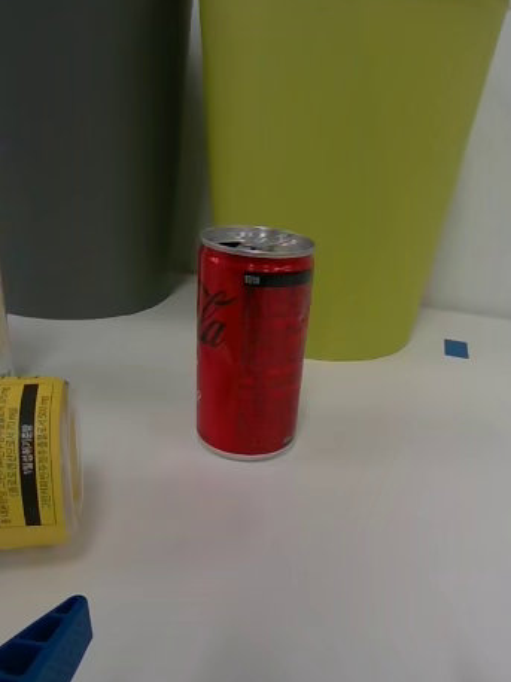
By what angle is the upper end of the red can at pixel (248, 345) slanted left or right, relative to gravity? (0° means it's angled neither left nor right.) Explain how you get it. Ends: upper (253, 227); lower (244, 457)
Axis, lower to upper (right, down, forward): x=0.05, y=-0.92, z=-0.39
Up: x=0.07, y=-0.93, z=-0.37
Result: 1° left
